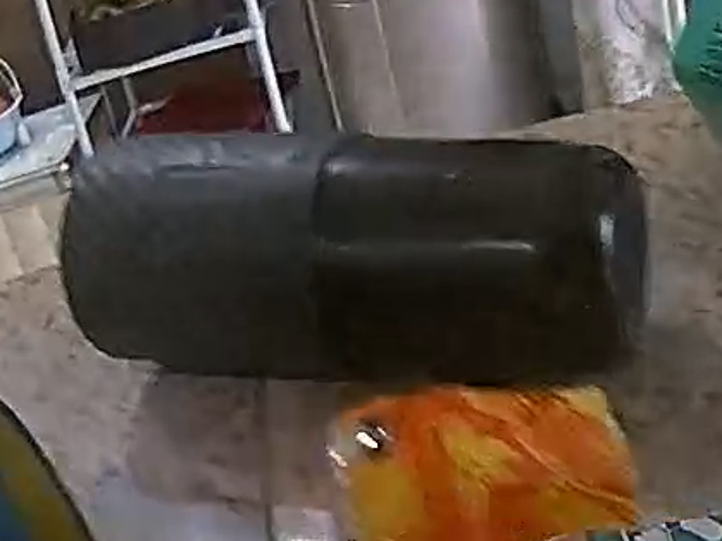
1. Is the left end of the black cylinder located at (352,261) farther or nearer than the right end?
farther
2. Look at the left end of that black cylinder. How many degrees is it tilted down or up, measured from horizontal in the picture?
1 degree up
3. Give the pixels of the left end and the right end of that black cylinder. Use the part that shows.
(60,257) and (646,267)
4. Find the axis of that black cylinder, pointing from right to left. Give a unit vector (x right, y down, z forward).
x=-0.94, y=-0.02, z=0.33
